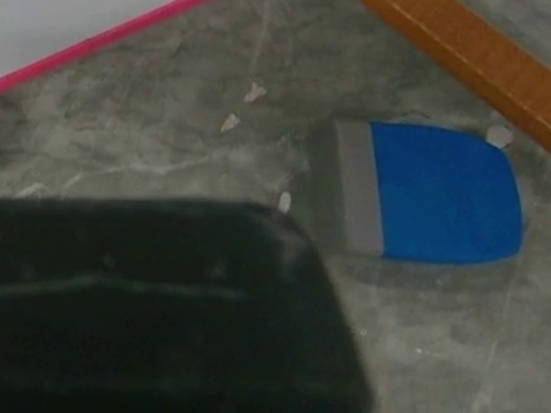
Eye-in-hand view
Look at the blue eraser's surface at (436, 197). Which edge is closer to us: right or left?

left

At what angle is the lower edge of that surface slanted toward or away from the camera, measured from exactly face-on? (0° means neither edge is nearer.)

6° toward

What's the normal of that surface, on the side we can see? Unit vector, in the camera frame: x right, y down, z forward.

(0.41, -0.06, -0.91)

